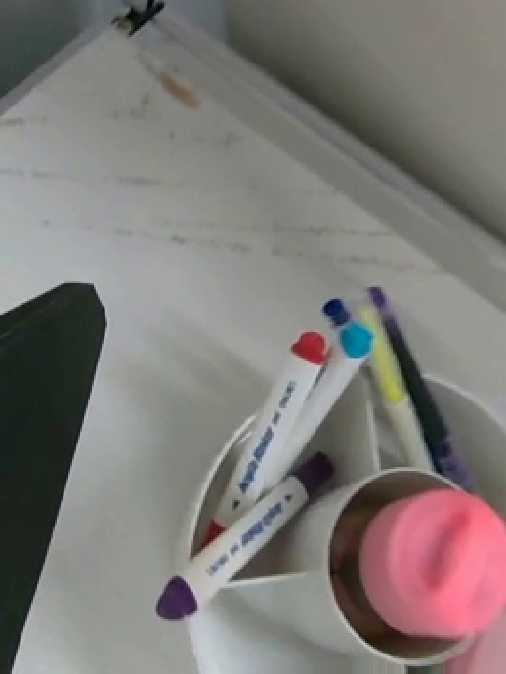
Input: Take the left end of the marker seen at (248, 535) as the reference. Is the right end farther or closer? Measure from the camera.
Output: farther
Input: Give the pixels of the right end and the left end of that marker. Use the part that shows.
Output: (329, 460) and (159, 617)
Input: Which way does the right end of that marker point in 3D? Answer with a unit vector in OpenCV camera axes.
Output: [0.64, -0.38, 0.67]
